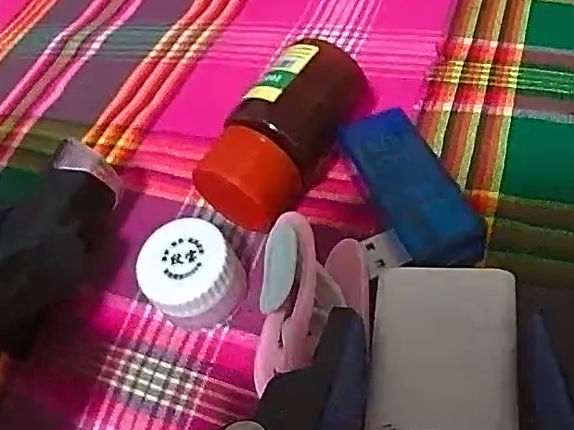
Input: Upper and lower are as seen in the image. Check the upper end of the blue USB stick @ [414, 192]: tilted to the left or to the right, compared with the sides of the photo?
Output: Left.
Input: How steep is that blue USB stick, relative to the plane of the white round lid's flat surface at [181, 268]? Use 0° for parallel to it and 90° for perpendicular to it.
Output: 1 deg.
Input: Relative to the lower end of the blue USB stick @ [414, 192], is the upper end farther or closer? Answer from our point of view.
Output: Farther.
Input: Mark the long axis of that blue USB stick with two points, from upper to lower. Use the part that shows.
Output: [365, 112] and [463, 272]
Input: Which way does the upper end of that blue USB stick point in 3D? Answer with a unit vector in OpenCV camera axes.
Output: x=-0.31, y=-0.74, z=0.60
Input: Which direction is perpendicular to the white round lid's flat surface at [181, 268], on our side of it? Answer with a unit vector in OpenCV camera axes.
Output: x=-0.25, y=-0.52, z=-0.82
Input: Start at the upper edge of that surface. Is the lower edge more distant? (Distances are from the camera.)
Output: No.
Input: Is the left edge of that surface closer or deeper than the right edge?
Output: Deeper.
